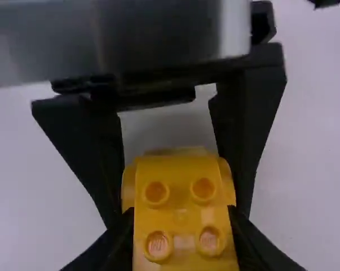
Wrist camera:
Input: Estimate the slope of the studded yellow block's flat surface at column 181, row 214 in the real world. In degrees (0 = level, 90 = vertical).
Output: 4°
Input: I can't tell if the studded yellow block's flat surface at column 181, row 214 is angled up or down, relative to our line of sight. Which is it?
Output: Up
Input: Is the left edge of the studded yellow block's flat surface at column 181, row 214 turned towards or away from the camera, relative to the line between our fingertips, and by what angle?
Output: Towards by 2°
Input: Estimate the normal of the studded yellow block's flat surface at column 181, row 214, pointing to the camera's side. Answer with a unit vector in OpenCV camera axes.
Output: (-0.01, -0.53, -0.85)
